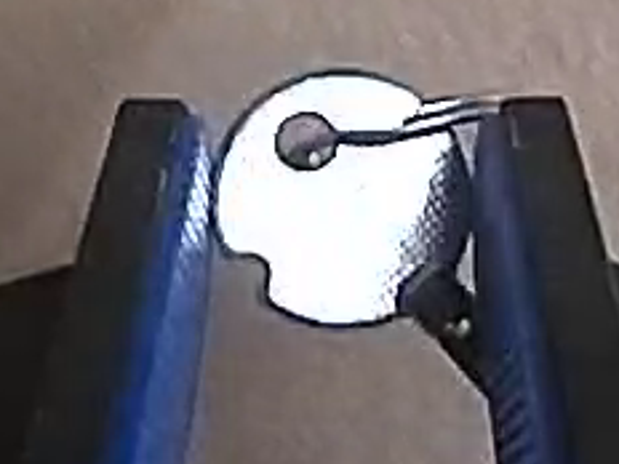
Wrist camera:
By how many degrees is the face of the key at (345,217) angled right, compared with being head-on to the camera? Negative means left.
-2
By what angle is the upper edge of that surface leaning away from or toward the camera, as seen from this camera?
11° away.
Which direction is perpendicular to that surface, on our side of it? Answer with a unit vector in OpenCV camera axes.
(-0.05, -0.19, -0.98)
